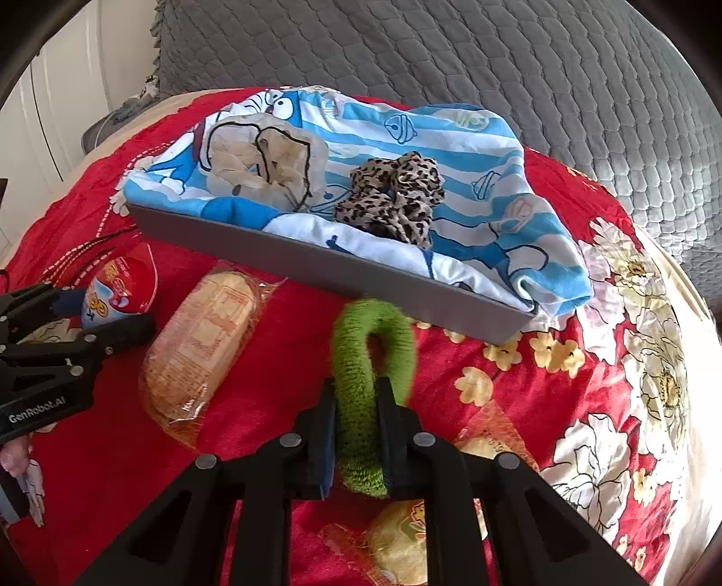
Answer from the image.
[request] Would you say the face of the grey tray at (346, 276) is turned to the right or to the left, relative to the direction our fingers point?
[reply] To the left.
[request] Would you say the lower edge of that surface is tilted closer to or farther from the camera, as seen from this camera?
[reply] Farther from the camera.
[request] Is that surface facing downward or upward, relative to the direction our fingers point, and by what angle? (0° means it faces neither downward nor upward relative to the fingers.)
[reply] Downward by 43 degrees.
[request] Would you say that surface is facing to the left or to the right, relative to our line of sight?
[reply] To the left.
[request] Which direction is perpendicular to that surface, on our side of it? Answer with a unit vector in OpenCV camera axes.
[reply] (-0.30, 0.76, -0.58)
